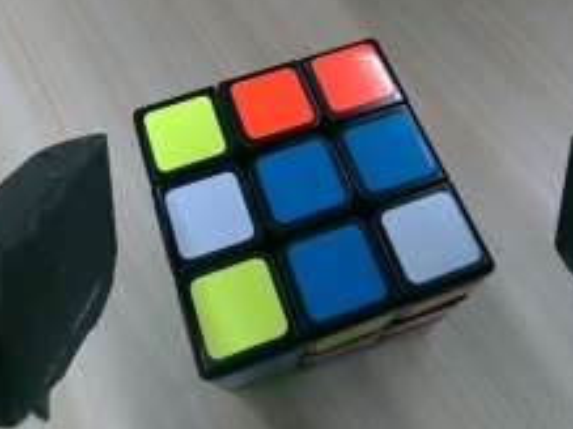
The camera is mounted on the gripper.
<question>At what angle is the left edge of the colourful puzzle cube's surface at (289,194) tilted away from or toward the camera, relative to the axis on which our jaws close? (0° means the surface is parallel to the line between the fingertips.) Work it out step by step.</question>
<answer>Normal (right, down, forward): (-0.02, -0.34, -0.94)
Line between the fingertips: (1.00, 0.00, 0.01)
Result: away by 2 degrees</answer>
